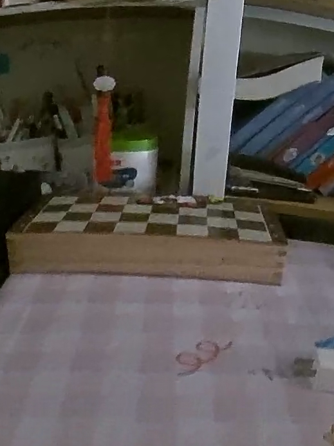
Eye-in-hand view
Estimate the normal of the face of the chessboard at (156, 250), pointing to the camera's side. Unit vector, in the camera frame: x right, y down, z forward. x=-0.05, y=0.22, z=-0.97
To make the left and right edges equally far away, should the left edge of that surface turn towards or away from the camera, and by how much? Turn it towards the camera by 4 deg.
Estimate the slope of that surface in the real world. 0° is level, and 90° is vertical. 83 deg.
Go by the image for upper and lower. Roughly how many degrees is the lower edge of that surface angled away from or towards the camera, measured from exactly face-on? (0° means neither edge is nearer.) Away by 16 deg.
